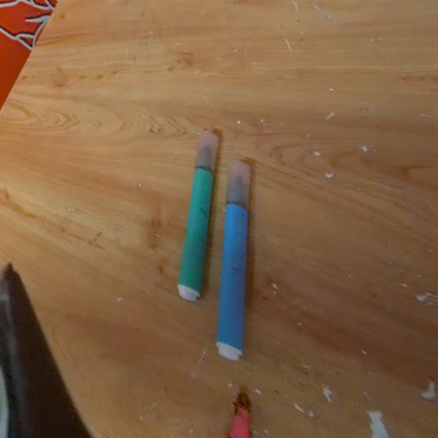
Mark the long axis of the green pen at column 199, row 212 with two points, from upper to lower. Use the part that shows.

column 209, row 131 and column 189, row 300

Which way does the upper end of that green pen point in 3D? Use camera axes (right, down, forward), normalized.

x=0.16, y=-0.92, z=0.37

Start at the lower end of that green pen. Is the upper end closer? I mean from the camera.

Nope

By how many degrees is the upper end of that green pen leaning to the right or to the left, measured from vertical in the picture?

Right by 7 degrees

